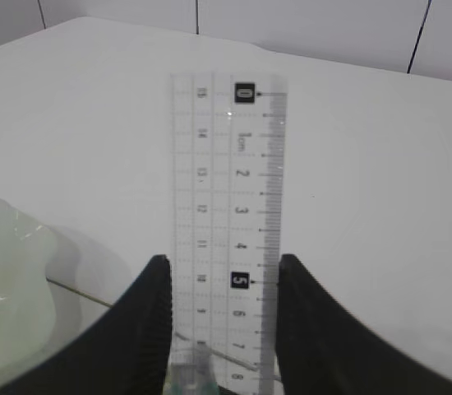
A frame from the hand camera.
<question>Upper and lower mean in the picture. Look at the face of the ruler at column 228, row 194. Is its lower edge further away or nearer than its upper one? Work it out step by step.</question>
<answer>Normal (right, down, forward): [-0.18, 0.18, -0.97]
Result: further away</answer>
